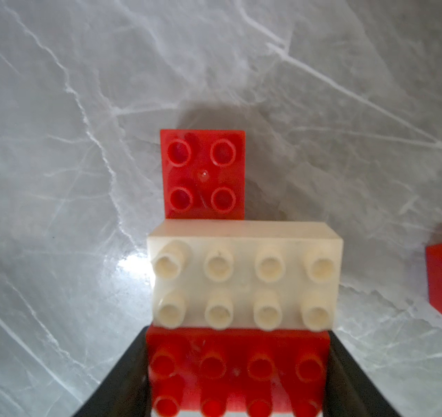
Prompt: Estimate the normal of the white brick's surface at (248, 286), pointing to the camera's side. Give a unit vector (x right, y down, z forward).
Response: (-0.09, 0.17, -0.98)

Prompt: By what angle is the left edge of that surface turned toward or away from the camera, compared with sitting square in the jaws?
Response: 0 degrees.

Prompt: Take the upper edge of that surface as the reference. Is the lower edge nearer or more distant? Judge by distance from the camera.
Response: More distant.

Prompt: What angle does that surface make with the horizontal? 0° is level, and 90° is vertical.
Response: 4 degrees.

